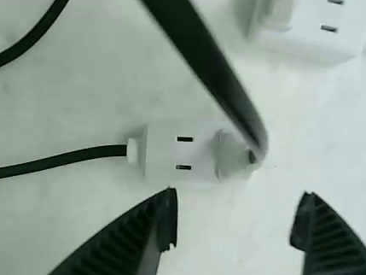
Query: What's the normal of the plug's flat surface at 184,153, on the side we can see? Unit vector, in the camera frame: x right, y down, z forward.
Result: (-0.17, -0.26, -0.95)
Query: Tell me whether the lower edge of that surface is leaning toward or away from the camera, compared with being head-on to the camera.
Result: Toward the camera.
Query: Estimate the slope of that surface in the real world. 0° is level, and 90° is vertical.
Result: 16 deg.
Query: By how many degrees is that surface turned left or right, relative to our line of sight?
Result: Left by 10 deg.
